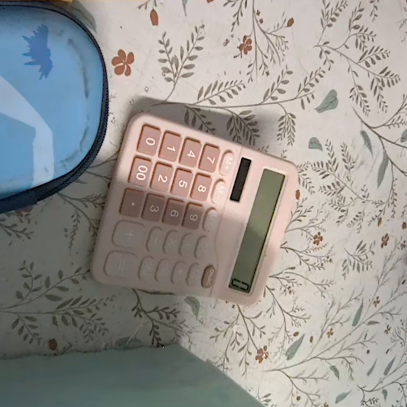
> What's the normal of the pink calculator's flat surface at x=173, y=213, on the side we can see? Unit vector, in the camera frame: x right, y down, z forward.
(0.47, 0.27, -0.84)
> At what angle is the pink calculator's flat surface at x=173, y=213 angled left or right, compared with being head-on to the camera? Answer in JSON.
{"direction": "right", "degrees": 25}
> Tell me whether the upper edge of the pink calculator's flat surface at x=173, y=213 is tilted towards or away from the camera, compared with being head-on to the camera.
Towards
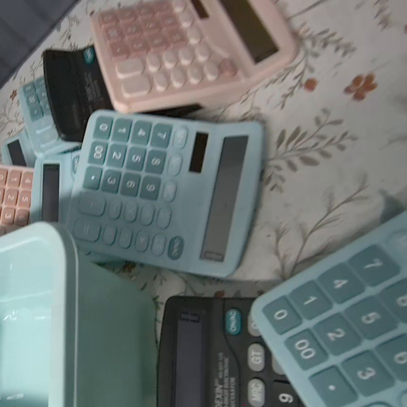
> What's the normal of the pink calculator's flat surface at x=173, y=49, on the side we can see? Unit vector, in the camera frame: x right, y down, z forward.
(0.25, -0.56, -0.79)
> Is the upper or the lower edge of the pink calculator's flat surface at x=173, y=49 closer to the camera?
Lower
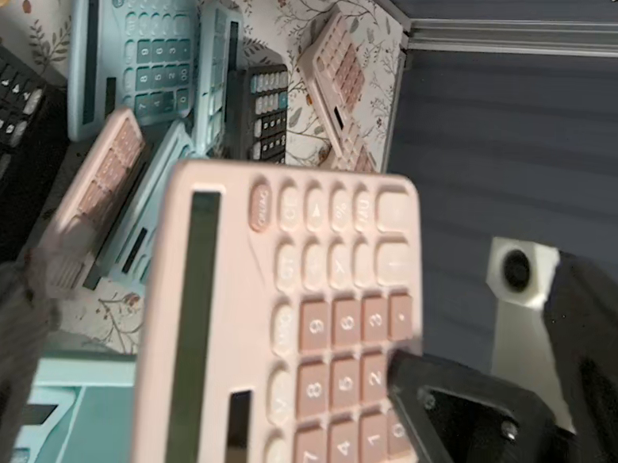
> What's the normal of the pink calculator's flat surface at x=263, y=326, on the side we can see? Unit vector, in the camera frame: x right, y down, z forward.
(0.59, 0.13, -0.80)
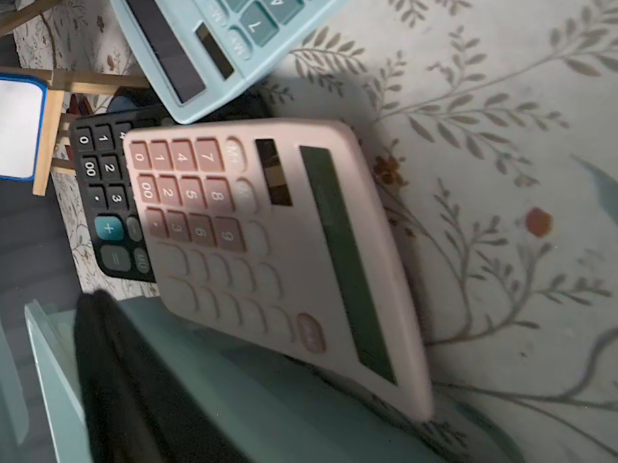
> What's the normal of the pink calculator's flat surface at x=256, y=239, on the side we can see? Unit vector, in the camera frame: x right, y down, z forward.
(-0.47, 0.36, -0.81)
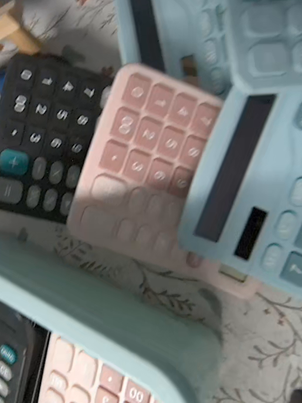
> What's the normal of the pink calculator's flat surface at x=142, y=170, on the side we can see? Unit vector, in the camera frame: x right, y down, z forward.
(0.22, 0.21, -0.95)
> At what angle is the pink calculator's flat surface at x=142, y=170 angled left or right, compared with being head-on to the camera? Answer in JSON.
{"direction": "right", "degrees": 12}
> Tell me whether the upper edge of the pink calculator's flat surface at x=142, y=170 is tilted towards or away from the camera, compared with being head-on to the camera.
Towards
